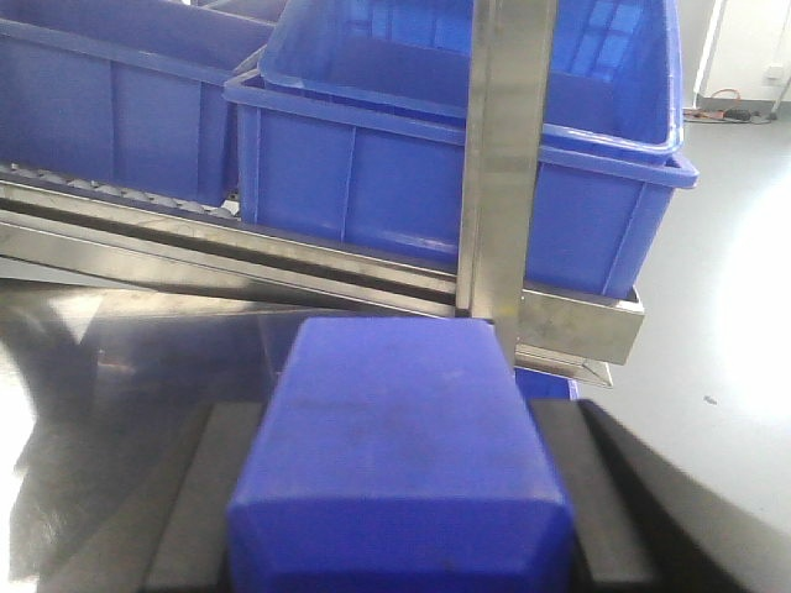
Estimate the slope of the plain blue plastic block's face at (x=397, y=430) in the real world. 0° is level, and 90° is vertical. 6°.
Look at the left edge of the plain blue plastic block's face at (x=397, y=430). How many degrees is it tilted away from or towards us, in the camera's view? Away by 2°.
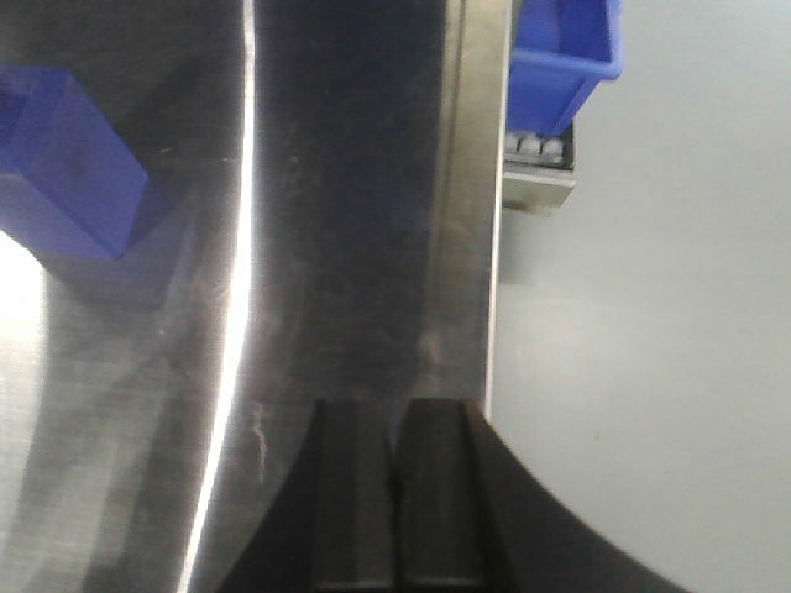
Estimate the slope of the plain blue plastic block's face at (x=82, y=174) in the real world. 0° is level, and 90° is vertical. 84°.
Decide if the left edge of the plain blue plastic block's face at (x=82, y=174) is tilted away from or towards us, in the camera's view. Towards.
